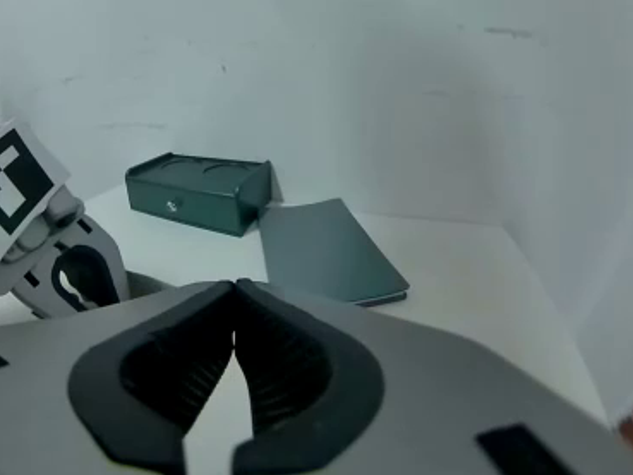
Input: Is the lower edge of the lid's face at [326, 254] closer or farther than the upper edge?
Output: closer
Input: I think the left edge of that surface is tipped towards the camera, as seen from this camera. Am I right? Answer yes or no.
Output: yes
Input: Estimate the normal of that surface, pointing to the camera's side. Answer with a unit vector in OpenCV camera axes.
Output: (0.07, -0.81, -0.59)
